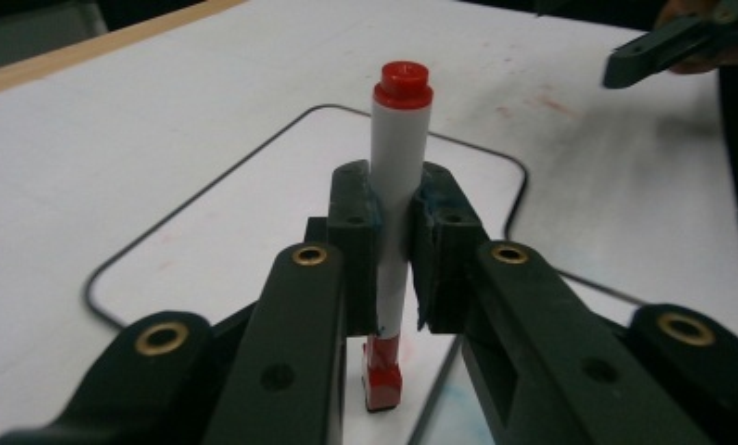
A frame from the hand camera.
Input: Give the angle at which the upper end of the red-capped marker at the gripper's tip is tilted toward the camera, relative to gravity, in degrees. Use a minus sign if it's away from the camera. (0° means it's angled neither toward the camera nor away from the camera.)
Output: -16
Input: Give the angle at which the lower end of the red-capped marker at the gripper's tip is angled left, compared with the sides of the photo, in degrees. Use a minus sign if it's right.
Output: 4
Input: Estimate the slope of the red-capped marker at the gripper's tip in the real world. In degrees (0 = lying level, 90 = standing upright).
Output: 74°
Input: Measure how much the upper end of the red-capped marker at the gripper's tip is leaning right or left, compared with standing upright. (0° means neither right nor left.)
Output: 2° left
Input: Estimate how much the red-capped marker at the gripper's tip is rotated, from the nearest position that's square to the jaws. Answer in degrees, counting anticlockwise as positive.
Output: -2
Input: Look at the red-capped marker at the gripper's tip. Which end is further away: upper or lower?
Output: The lower end
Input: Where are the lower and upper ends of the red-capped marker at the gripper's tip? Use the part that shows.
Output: (380, 411) and (405, 61)
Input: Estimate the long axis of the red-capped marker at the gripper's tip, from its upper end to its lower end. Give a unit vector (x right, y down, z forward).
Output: [-0.04, 0.88, 0.46]
